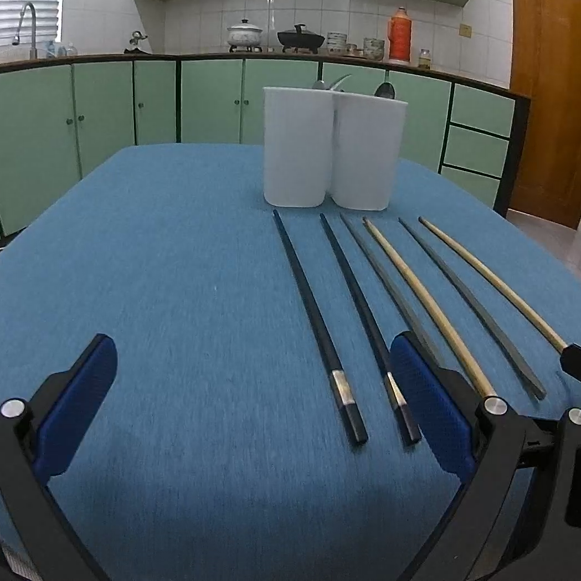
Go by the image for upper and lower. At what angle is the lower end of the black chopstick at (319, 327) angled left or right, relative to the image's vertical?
20 deg right
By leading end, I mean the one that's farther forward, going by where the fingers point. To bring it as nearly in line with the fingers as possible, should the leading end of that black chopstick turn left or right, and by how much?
turn it 5 deg right
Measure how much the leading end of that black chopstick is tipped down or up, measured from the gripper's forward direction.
12 deg up
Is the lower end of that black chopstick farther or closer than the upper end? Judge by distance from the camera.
closer
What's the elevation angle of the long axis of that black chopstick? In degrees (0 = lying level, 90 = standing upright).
1 deg
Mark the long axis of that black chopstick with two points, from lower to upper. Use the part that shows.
(360, 444) and (274, 210)
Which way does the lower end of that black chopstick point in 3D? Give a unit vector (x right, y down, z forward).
x=0.19, y=0.58, z=-0.79
